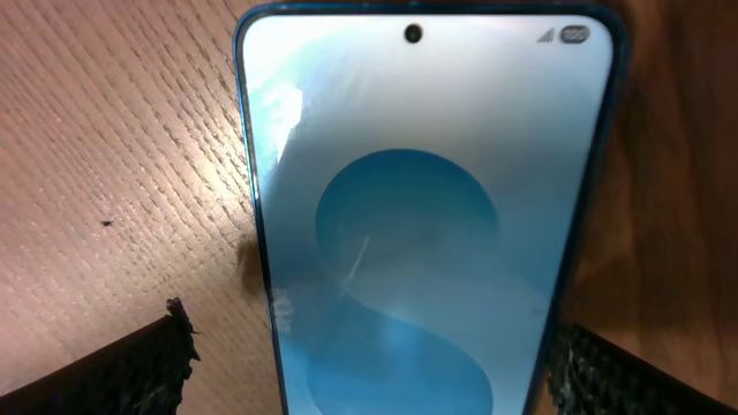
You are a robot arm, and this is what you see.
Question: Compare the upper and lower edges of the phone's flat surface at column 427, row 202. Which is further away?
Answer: Lower.

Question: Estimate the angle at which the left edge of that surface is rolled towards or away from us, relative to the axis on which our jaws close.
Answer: Away by 8 deg.

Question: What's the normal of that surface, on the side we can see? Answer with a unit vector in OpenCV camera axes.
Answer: (-0.14, 0.41, -0.90)

